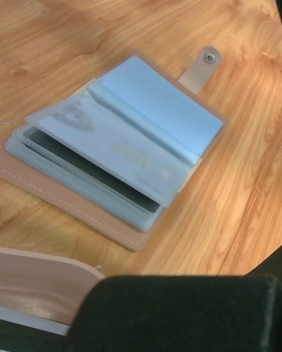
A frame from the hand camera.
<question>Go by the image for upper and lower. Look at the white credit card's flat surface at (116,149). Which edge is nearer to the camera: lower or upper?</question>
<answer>Lower.</answer>
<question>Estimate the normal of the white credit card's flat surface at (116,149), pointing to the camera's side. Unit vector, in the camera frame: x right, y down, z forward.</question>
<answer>[0.46, -0.63, -0.63]</answer>
